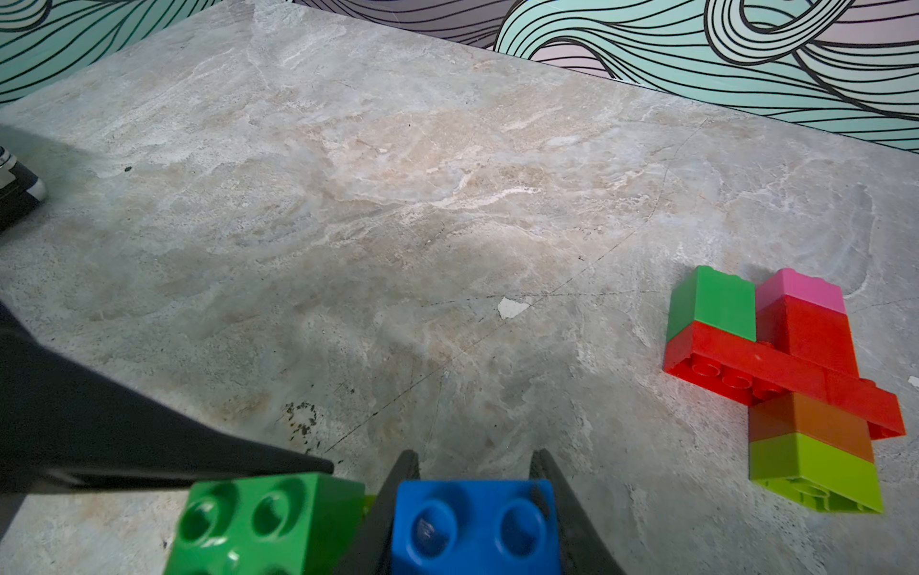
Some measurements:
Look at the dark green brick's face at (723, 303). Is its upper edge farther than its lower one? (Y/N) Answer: Y
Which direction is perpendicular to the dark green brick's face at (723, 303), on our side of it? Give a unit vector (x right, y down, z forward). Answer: x=0.02, y=-0.55, z=-0.83
